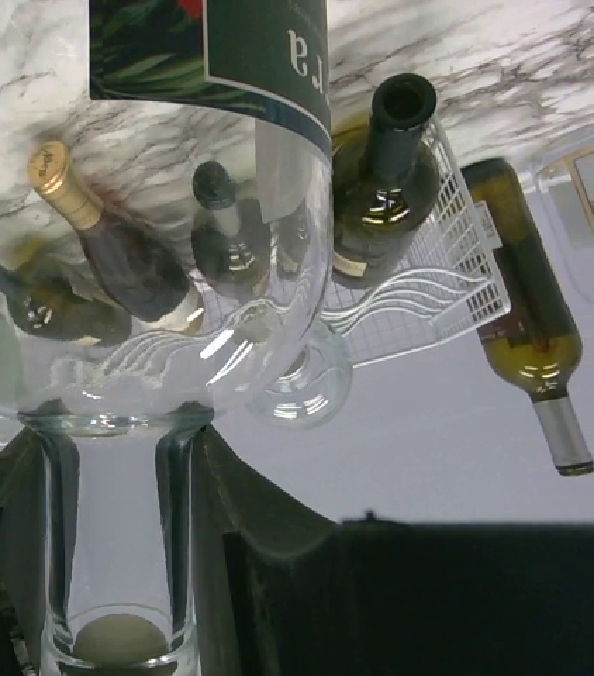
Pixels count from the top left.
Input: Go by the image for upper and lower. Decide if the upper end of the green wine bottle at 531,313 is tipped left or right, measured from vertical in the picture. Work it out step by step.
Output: Ends: upper 495,157; lower 567,475
Result: left
